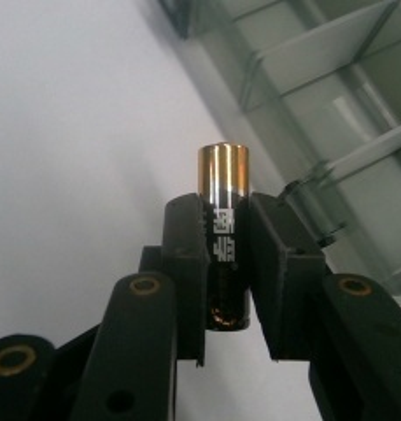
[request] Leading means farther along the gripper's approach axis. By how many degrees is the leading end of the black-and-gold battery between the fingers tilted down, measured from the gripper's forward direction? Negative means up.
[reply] -71
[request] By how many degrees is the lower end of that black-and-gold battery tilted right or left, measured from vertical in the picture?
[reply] right by 1 degree
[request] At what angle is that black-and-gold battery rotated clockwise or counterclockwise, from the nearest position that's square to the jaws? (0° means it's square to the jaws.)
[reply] counterclockwise by 1 degree
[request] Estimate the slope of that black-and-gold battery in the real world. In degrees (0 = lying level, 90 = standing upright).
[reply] 13 degrees
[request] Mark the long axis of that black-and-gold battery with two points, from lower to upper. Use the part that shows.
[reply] 228,330 and 224,142
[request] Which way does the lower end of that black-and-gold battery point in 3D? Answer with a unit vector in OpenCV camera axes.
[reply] (0.02, 1.00, -0.02)
